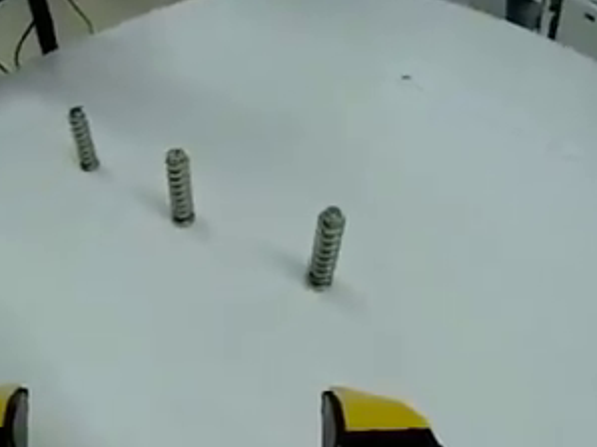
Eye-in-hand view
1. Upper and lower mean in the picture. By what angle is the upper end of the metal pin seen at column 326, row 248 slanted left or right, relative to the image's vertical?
13 degrees right
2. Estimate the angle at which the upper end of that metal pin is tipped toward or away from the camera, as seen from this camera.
47 degrees toward
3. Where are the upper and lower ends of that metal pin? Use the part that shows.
column 335, row 206 and column 316, row 289
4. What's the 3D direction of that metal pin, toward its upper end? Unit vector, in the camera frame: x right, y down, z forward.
x=0.10, y=-0.72, z=-0.69
